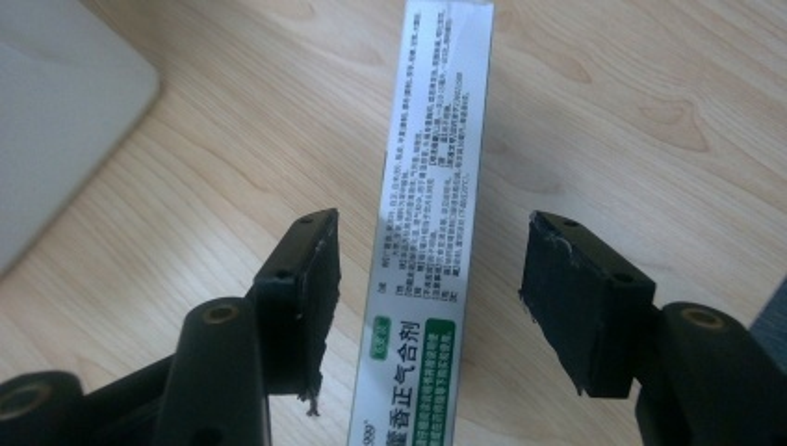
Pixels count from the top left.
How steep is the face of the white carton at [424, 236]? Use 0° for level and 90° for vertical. 0 degrees
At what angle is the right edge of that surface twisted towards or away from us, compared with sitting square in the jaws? 5 degrees towards
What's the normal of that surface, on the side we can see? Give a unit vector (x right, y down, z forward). x=-0.07, y=-0.15, z=-0.99
